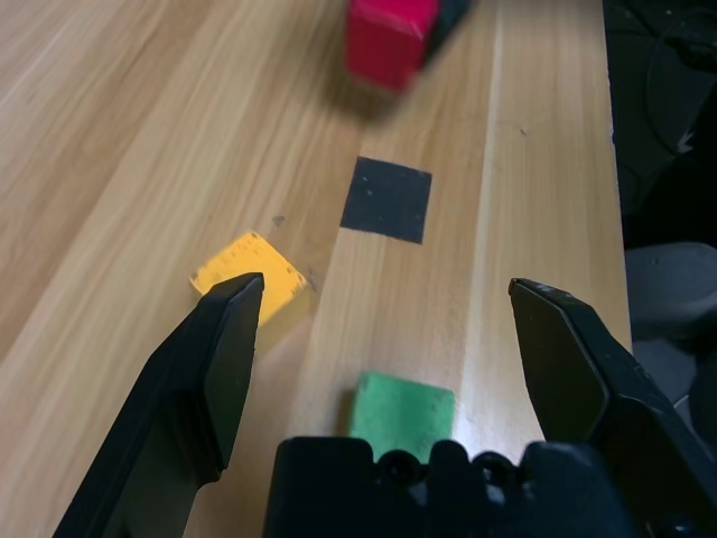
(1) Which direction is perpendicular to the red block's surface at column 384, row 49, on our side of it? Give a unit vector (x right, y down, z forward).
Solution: (-0.40, 0.77, -0.49)
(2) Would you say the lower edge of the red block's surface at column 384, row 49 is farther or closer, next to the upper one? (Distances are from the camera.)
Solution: Farther
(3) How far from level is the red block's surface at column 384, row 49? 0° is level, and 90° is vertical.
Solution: 87 degrees
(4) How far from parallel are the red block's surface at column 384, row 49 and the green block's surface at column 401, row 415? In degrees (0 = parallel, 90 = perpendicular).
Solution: 88 degrees
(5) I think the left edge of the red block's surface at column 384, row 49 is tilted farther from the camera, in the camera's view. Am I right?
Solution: Yes
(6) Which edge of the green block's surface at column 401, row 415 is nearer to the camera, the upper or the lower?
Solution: The lower edge
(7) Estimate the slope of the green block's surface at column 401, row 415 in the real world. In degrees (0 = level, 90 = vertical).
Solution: 2 degrees
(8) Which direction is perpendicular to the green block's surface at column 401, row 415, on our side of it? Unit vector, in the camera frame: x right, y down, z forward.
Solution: (0.06, -0.48, -0.88)
